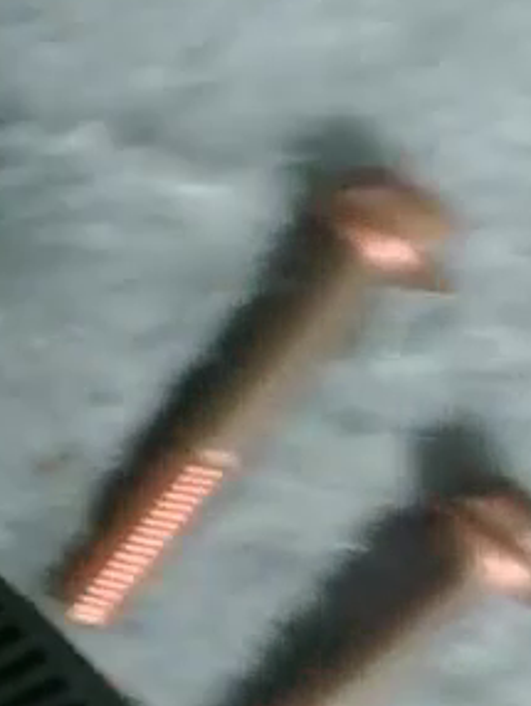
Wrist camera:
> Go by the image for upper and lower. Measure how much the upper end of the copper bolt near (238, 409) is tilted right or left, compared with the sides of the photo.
Right by 39°.
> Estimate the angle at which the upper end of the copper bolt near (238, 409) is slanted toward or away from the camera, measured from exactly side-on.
Away from the camera by 8°.
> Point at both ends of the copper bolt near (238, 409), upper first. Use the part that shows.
(419, 188) and (68, 617)
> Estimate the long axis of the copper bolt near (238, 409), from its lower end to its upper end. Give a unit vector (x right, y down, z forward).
(0.60, -0.78, 0.18)
